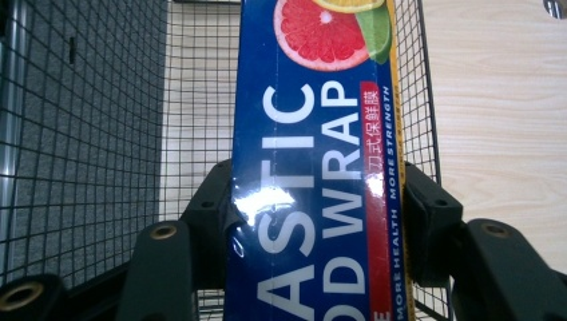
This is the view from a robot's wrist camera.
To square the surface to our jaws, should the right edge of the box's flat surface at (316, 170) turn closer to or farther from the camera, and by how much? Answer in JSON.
{"turn": "farther", "degrees": 3}
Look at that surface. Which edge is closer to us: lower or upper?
the lower edge
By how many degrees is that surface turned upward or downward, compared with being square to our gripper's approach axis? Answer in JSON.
{"direction": "up", "degrees": 31}
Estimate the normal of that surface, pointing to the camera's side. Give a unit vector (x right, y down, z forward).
[-0.05, -0.21, -0.98]
